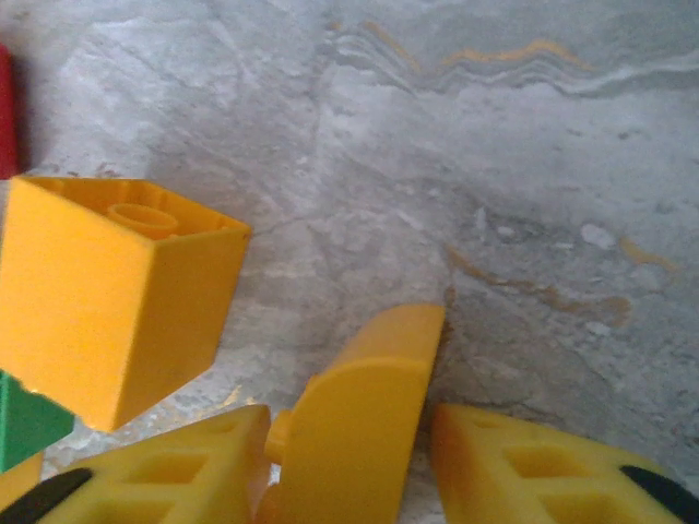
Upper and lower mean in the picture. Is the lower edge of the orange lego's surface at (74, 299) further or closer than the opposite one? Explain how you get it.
Normal (right, down, forward): [-0.27, 0.16, -0.95]
Result: Further
